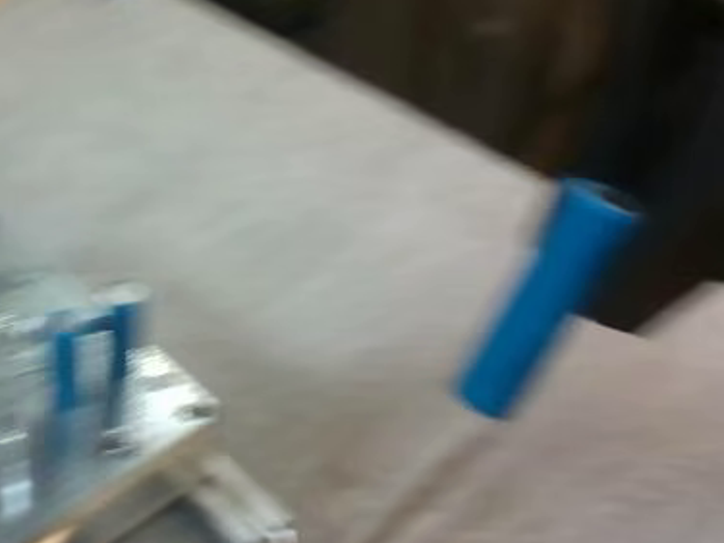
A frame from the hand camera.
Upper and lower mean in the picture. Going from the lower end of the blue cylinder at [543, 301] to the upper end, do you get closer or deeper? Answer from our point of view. Closer.
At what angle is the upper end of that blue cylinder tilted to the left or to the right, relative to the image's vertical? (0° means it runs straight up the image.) 32° right.
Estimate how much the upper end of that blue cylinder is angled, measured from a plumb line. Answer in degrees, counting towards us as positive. -12
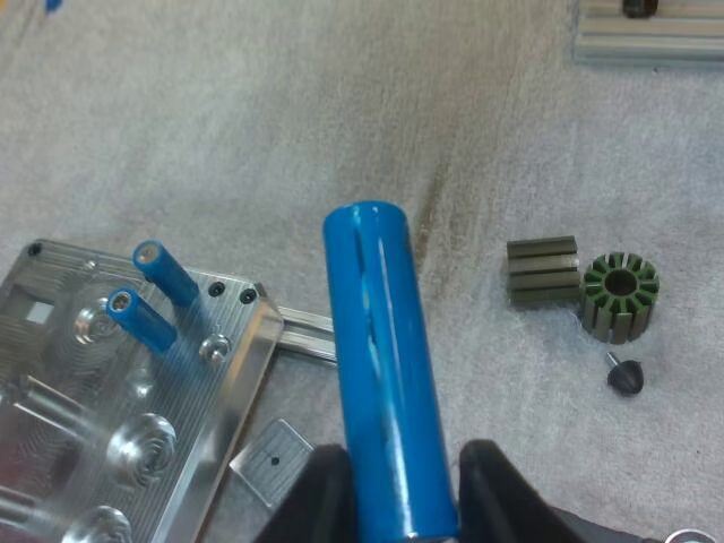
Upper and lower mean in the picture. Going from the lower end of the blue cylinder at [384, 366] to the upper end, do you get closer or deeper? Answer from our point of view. Deeper.
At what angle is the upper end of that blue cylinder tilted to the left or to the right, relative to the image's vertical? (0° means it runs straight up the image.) 7° left.
